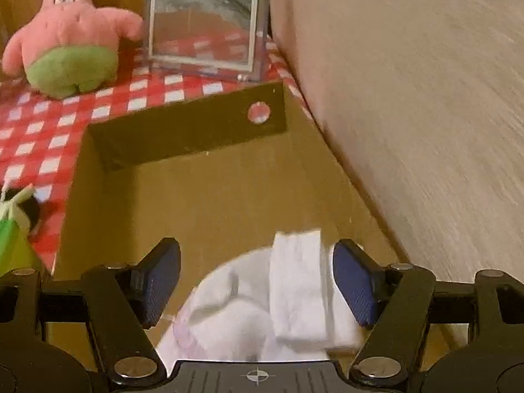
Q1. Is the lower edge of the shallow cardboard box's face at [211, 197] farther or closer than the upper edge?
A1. closer

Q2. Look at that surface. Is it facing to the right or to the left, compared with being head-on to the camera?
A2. to the left

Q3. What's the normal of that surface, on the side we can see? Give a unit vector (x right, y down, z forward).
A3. [-0.09, -0.72, -0.69]

